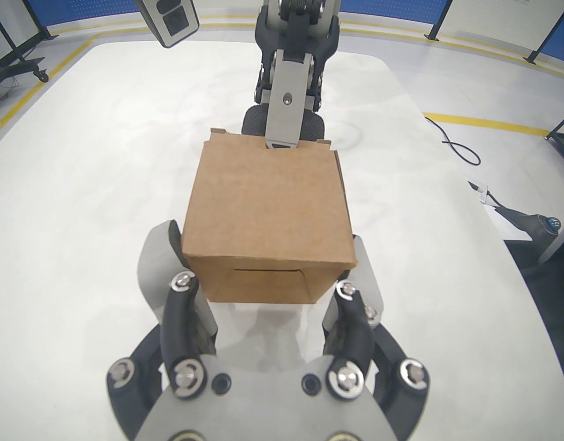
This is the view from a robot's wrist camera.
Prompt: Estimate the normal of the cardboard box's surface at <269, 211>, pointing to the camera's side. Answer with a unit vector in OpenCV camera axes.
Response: [0.09, -0.59, -0.80]

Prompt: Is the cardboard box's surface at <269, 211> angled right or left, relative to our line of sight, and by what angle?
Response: 3 degrees right.

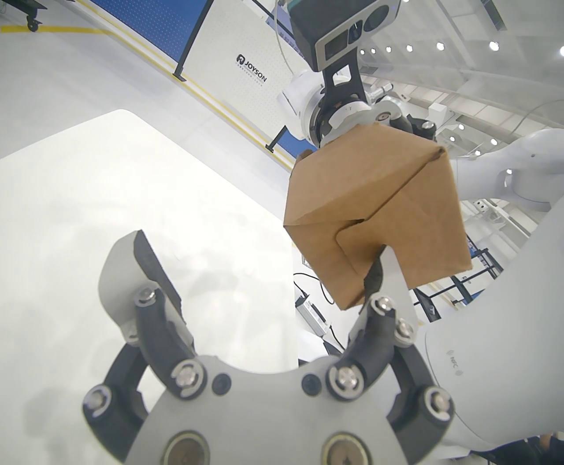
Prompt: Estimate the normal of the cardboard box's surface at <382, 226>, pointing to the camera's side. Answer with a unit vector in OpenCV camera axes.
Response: [-0.08, 0.54, -0.84]

